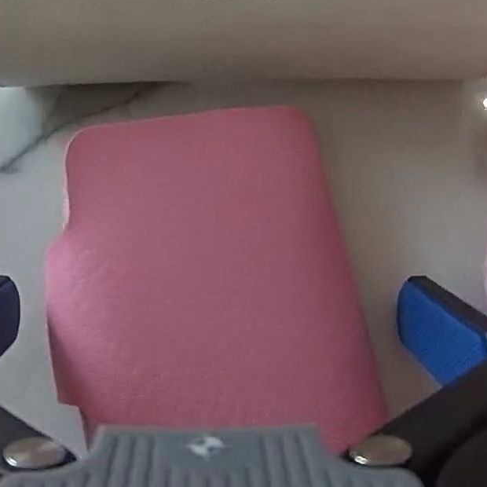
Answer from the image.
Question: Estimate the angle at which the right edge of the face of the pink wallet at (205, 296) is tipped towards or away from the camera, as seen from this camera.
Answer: 0 deg

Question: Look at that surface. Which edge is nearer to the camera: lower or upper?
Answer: lower

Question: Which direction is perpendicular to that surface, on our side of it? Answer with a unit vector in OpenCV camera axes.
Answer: x=0.06, y=-0.37, z=-0.93

